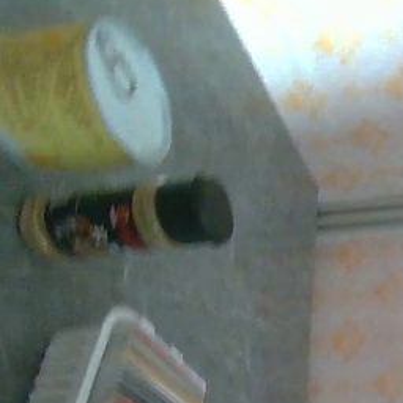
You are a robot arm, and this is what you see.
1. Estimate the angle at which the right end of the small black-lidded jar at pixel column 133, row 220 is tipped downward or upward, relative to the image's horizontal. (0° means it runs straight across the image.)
6 degrees up
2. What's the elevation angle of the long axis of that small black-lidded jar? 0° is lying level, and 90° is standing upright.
89 degrees
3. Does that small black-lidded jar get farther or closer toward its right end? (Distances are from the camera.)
Closer
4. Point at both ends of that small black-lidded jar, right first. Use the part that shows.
column 231, row 210 and column 20, row 232
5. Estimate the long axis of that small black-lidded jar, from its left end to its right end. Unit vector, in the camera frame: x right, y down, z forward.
x=0.89, y=-0.15, z=-0.42
